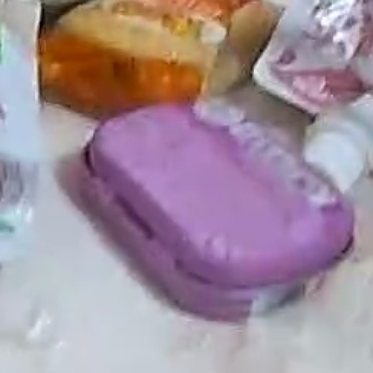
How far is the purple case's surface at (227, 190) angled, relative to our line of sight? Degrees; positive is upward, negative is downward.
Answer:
51
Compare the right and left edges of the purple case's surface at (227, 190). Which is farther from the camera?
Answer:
Right
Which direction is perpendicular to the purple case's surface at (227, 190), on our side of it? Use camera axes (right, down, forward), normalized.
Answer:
(0.20, -0.76, -0.61)
